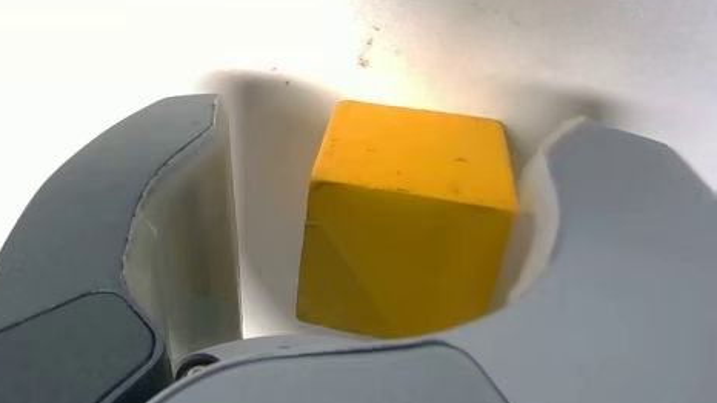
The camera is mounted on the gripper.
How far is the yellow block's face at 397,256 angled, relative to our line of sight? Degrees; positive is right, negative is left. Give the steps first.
Normal (right, down, forward): [-0.12, 0.44, -0.89]
Result: -5
